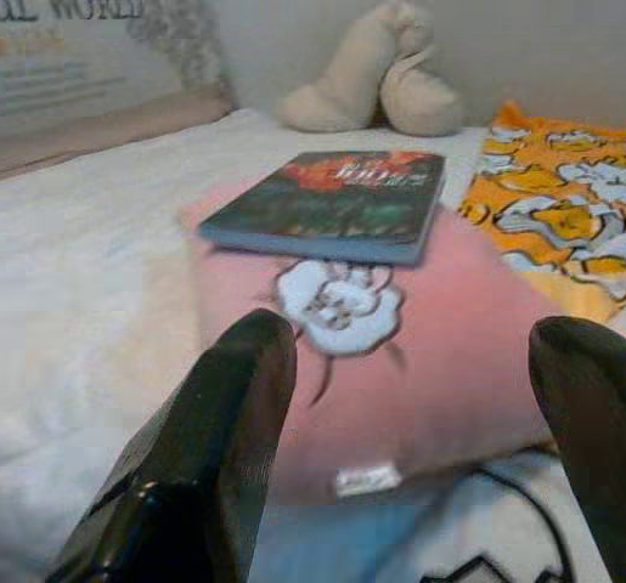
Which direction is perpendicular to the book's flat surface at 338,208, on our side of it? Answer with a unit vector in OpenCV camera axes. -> [-0.09, -0.87, -0.49]
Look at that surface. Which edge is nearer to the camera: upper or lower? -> The lower edge
